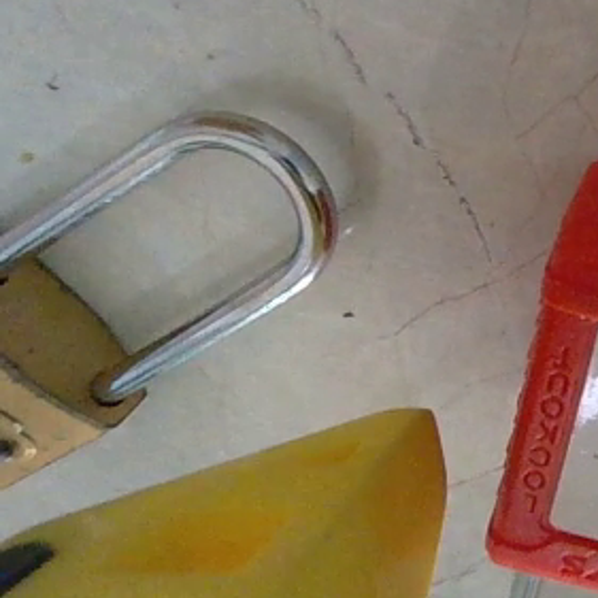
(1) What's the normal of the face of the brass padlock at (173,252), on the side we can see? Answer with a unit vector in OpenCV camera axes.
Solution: (-0.44, 0.58, -0.69)
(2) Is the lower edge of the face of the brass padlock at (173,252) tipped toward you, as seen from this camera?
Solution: no
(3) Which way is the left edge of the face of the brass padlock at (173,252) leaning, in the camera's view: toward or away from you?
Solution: away from me
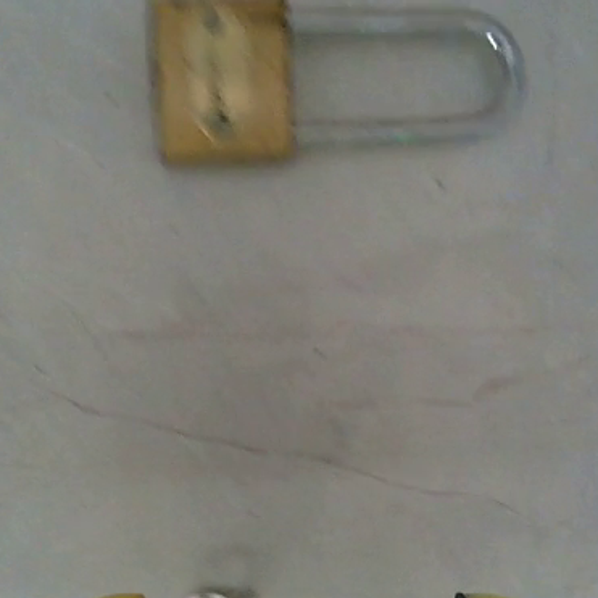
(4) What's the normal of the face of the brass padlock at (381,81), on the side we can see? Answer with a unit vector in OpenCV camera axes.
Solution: (0.08, -0.02, -1.00)
